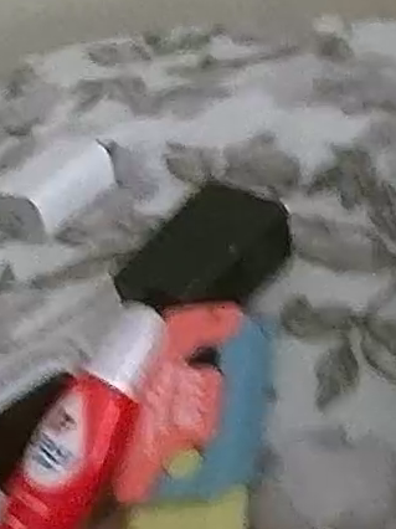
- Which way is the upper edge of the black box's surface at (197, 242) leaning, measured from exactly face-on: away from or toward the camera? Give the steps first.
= Normal (right, down, forward): [-0.26, -0.70, -0.66]
Result: Away
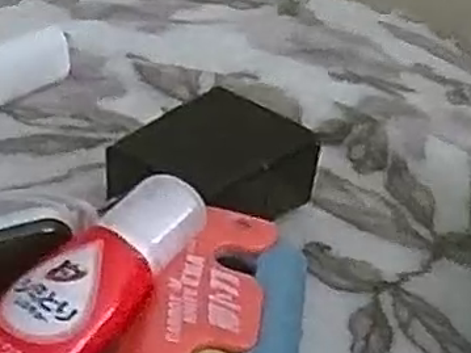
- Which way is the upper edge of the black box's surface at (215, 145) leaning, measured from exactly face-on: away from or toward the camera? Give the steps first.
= Normal (right, down, forward): [0.09, -0.79, -0.61]
Result: Away
